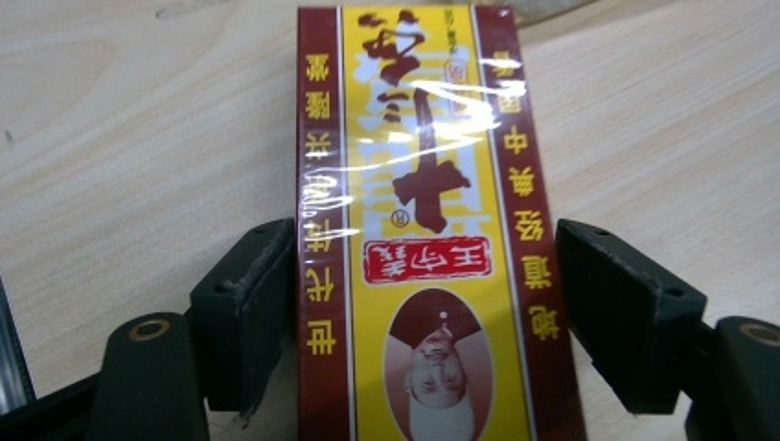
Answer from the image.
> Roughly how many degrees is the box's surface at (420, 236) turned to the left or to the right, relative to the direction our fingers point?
4 degrees right.
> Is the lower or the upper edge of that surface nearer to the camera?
Lower.
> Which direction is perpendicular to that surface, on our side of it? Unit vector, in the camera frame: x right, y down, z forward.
[0.05, -0.27, -0.96]
